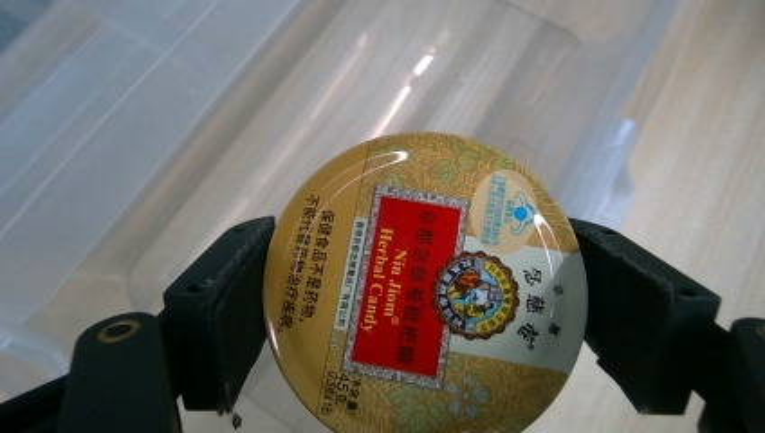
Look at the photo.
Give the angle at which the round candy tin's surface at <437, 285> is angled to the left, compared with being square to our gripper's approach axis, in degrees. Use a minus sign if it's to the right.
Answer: 2
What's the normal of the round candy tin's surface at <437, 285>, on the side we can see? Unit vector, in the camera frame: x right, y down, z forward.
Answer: [-0.03, -0.14, -0.99]
